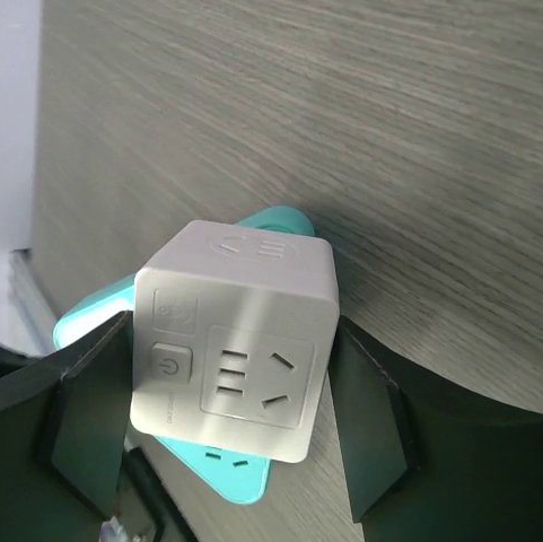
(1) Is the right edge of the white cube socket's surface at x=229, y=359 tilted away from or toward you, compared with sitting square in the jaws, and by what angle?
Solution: 7° toward me
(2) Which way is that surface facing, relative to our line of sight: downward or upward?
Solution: downward
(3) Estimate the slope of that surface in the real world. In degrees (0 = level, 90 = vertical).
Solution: 41°
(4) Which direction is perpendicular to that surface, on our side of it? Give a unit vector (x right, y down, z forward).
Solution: (-0.07, 0.30, -0.95)
